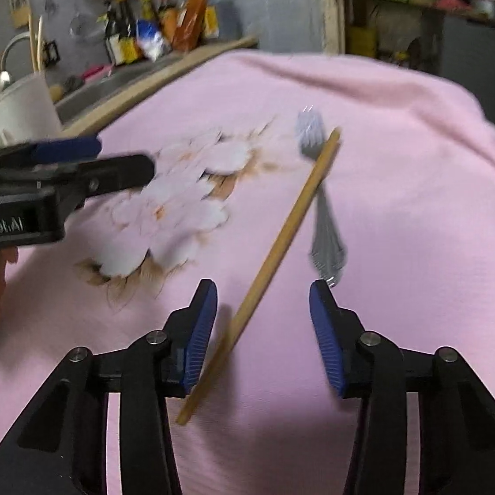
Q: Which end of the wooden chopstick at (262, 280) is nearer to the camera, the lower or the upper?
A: lower
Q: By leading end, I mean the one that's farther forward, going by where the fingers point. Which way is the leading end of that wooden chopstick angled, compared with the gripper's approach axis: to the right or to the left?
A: right
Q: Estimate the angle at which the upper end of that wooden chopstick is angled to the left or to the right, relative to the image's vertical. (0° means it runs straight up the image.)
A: right by 28 deg
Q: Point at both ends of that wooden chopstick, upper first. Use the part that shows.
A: (339, 129) and (179, 424)
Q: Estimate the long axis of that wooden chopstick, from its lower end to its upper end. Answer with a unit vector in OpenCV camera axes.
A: [0.47, -0.77, 0.43]
